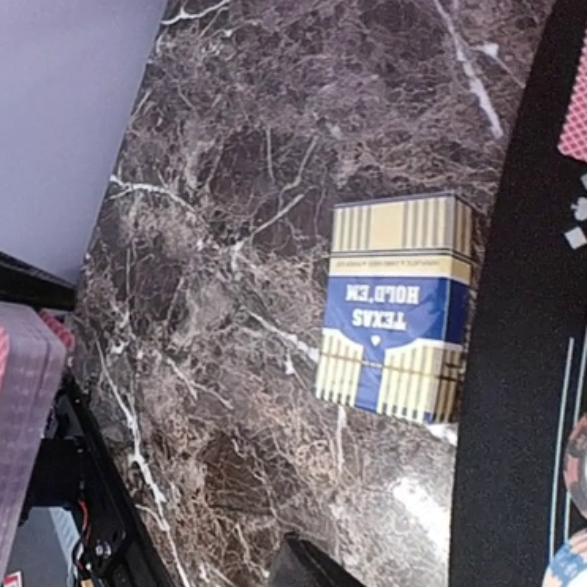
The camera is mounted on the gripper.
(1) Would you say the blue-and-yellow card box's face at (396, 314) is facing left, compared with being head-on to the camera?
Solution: Yes.
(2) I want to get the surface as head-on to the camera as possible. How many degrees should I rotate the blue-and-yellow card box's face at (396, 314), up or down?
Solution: Turn it 8° down.
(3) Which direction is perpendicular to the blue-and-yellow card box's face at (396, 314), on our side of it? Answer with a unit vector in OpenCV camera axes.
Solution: x=-0.70, y=-0.14, z=-0.70
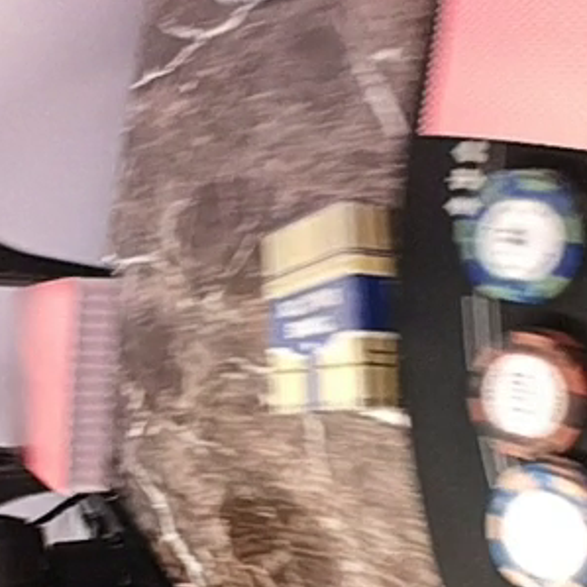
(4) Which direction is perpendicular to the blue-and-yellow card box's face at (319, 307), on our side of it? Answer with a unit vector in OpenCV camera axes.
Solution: x=-0.82, y=-0.07, z=-0.56
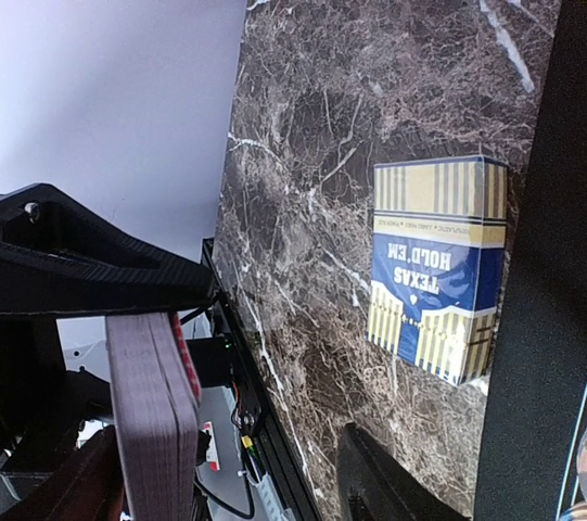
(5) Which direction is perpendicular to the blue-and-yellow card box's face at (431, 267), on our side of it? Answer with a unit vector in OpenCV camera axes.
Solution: x=-0.89, y=0.05, z=-0.46
